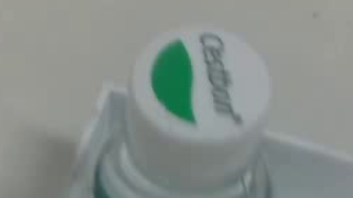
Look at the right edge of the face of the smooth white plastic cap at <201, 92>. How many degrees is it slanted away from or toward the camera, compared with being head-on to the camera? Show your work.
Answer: Normal (right, down, forward): (0.04, -0.58, -0.81)
Result: Away from the camera by 5 degrees.
